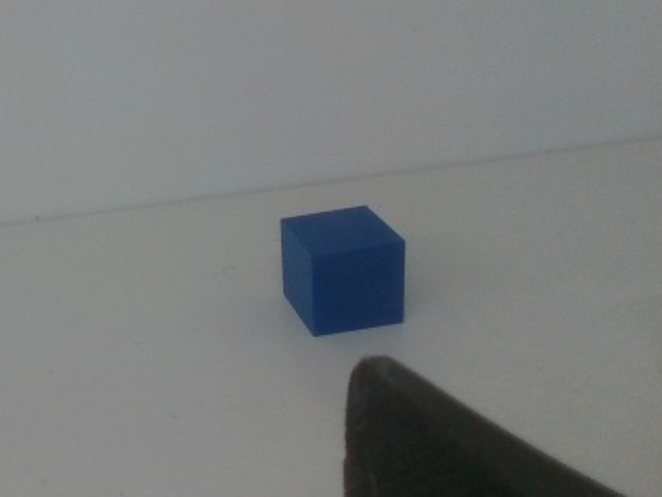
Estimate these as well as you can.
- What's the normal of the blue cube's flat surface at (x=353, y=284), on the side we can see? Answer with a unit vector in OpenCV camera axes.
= (0.35, 0.46, -0.81)
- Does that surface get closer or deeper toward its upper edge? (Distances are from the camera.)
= closer
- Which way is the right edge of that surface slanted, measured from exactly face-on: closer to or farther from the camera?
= farther
